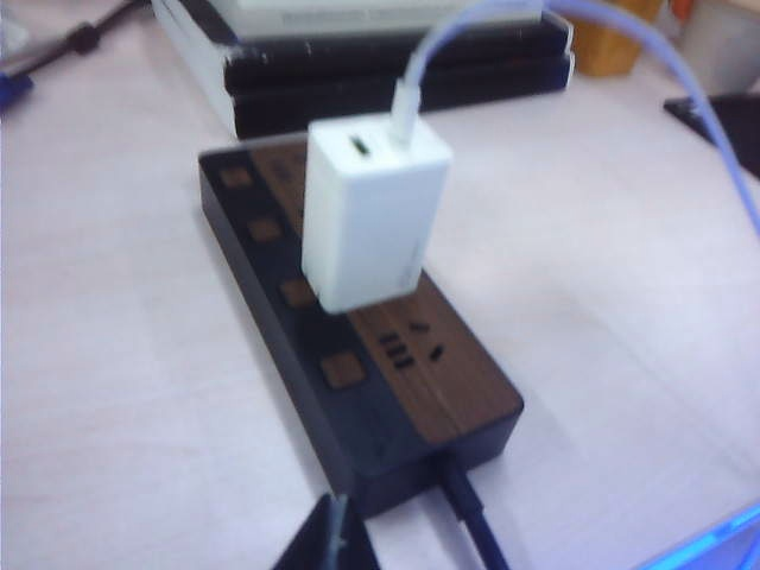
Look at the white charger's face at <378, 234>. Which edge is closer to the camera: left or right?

The left edge.

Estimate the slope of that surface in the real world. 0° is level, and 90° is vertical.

90°.

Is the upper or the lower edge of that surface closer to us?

The upper edge.

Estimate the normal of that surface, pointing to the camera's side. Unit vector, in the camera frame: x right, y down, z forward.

(0.38, 0.69, -0.61)

